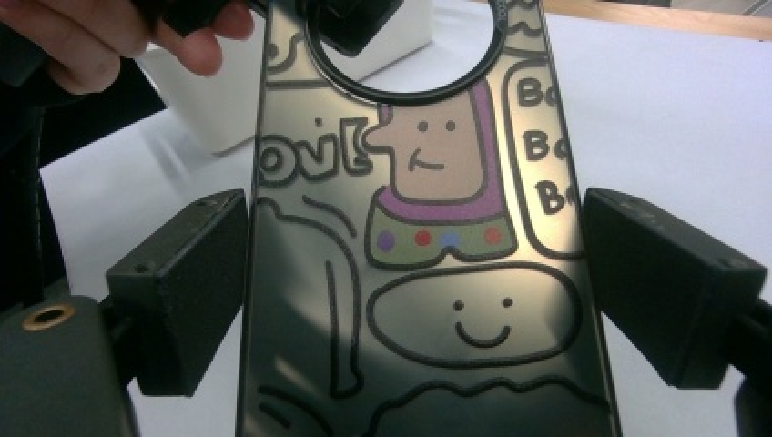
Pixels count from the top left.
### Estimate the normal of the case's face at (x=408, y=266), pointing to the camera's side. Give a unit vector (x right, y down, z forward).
x=-0.04, y=-0.36, z=-0.93

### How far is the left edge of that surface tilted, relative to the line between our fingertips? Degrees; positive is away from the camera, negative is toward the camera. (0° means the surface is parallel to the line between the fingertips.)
3

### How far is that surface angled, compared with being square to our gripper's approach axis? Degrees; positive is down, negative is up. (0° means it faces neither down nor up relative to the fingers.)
-39

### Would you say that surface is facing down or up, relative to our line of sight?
Up.

